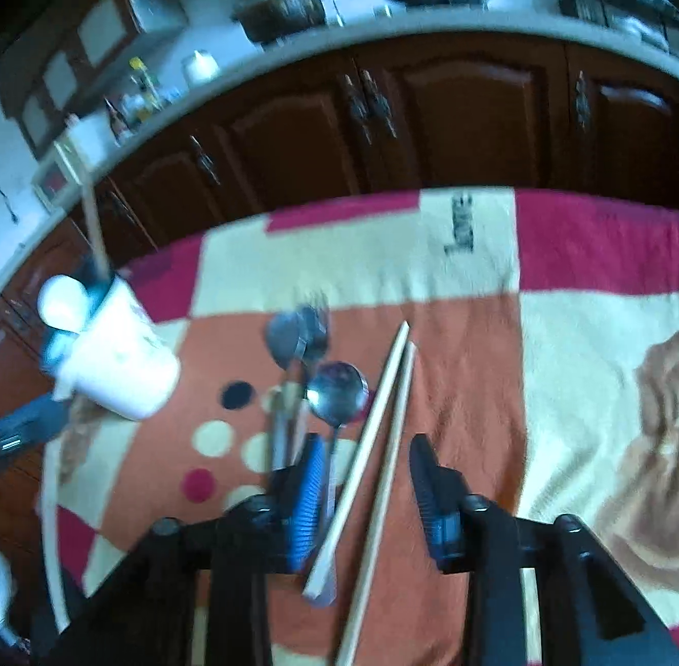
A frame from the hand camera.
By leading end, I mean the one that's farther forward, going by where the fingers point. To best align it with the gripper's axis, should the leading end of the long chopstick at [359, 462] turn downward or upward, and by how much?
turn it 44 degrees down
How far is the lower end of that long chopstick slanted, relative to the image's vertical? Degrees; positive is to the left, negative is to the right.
19
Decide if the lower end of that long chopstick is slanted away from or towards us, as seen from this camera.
towards
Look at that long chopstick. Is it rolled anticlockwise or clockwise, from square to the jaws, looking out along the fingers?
clockwise
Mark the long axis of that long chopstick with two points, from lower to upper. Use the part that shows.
[309, 599] and [406, 321]
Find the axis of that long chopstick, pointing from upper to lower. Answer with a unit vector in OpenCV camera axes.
[-0.35, 0.76, -0.55]
